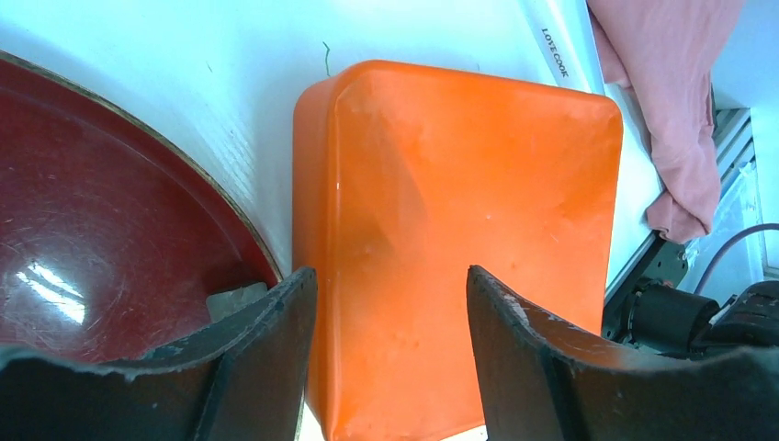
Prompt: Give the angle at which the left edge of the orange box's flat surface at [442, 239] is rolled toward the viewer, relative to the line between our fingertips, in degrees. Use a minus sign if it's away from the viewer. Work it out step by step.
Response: Normal (right, down, forward): [0.47, 0.16, -0.87]
Line between the fingertips: [1.00, -0.01, -0.01]
Result: 29

